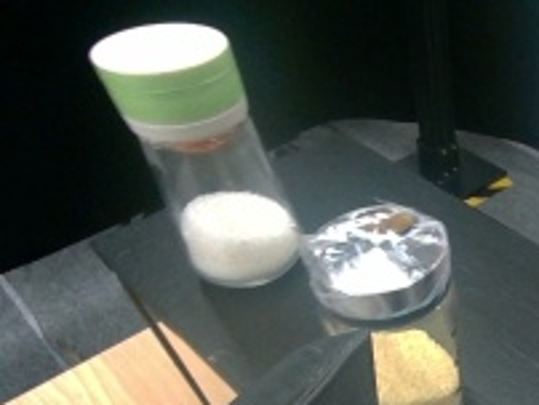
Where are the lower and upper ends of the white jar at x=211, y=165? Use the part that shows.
x=260, y=285 and x=153, y=24
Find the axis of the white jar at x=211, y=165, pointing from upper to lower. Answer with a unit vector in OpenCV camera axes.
[0.24, 0.86, 0.45]
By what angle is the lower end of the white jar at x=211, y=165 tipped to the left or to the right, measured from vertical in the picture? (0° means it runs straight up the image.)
22 degrees right
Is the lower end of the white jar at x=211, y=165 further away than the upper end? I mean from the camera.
yes
